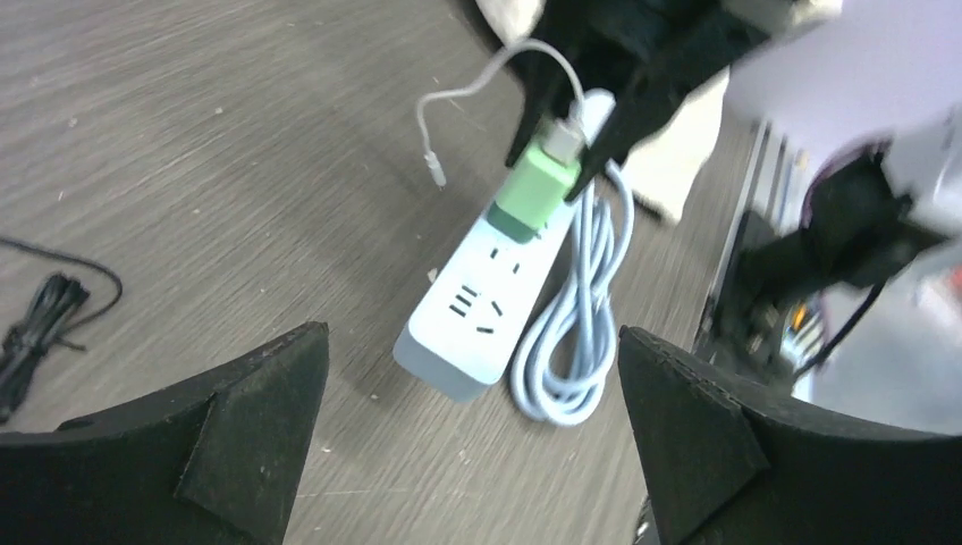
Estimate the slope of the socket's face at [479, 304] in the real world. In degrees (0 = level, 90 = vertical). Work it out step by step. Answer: Normal (right, down, forward): x=0.40, y=-0.55, z=-0.73
Up: x=0.47, y=-0.43, z=-0.77
Result: 8°.
